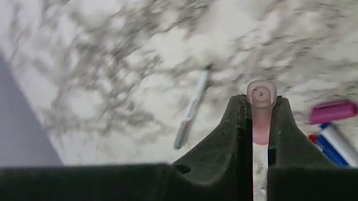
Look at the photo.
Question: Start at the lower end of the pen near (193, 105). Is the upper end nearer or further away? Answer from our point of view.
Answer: Nearer

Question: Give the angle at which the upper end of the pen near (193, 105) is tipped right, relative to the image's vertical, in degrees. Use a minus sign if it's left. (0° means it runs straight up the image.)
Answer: 21

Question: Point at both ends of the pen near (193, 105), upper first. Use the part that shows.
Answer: (209, 64) and (176, 149)

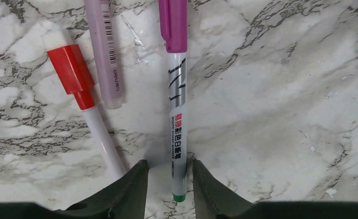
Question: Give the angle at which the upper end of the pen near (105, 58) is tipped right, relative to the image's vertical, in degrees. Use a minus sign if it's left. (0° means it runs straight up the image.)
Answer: -10

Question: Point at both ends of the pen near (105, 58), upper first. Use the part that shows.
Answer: (95, 0) and (114, 108)

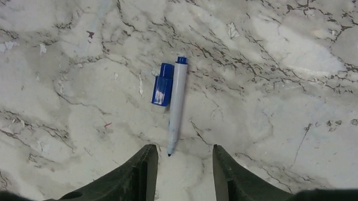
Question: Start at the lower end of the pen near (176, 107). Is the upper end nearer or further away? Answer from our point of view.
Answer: Nearer

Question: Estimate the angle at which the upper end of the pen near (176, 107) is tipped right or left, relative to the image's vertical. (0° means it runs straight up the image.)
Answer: 6° right

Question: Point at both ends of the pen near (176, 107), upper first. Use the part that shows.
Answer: (181, 56) and (170, 156)

